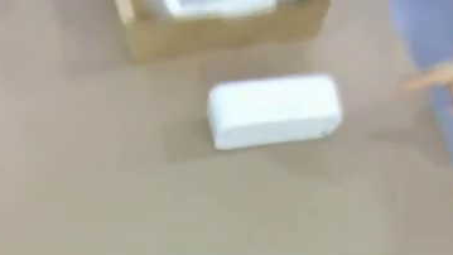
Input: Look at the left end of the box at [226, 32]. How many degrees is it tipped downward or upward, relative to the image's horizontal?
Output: Downward by 5 degrees
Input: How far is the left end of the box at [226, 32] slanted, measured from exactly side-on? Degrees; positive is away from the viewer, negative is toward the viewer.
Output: -18
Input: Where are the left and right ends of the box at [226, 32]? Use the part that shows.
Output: [121, 45] and [331, 27]
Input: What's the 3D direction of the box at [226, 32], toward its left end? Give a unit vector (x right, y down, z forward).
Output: x=-0.95, y=0.15, z=-0.27
